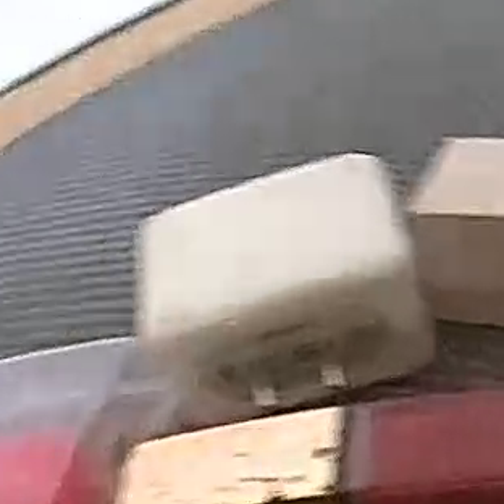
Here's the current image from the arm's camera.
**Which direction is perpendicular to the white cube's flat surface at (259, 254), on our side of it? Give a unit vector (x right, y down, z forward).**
(-0.25, -0.78, -0.57)

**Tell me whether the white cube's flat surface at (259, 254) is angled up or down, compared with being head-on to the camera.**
up

